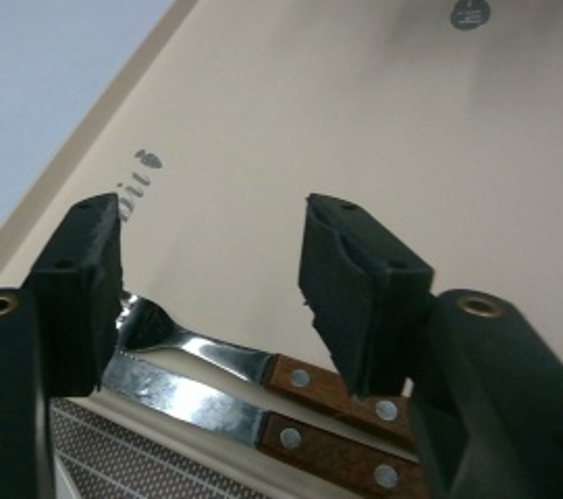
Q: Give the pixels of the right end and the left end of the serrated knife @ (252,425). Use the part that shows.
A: (427,494) and (106,366)
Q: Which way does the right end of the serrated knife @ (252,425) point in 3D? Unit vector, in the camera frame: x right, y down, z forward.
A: (0.93, 0.16, -0.34)
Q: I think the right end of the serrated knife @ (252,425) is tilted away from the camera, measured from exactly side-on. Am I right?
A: no
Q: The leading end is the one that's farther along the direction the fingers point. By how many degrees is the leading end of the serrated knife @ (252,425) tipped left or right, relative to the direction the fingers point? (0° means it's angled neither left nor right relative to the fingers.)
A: 56° left
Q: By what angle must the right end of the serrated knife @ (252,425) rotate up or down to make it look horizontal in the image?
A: turn it 22° up
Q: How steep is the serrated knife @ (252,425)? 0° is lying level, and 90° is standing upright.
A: 6°
